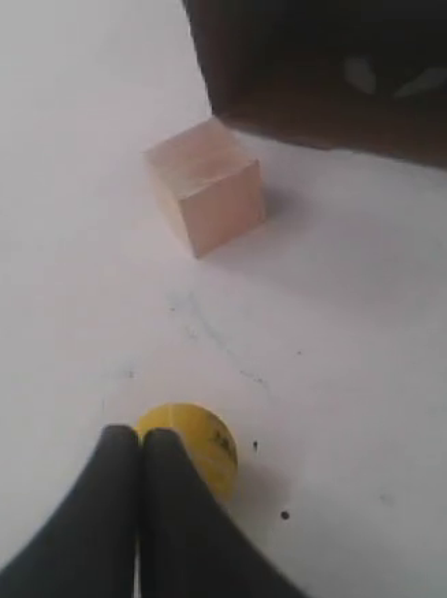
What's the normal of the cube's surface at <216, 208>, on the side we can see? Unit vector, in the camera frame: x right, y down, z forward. [0.47, 0.65, -0.59]
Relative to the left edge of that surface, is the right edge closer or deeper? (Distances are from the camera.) deeper
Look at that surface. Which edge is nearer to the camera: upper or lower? upper
